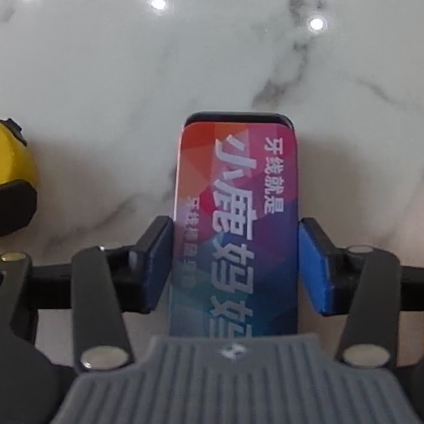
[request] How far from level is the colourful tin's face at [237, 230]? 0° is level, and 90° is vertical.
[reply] 3°
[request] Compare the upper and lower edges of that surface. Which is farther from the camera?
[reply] the upper edge
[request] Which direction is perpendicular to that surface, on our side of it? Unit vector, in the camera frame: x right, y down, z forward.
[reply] x=-0.03, y=-0.24, z=-0.97
